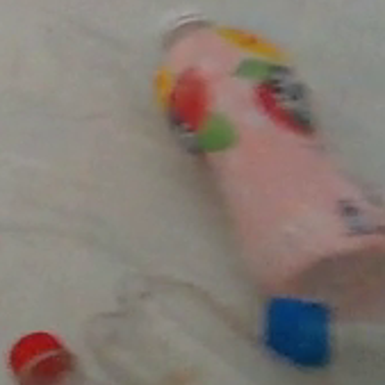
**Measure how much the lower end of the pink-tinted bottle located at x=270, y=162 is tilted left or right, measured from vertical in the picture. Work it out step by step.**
Ends: lower x=357, y=322; upper x=191, y=17
Result: 29° right

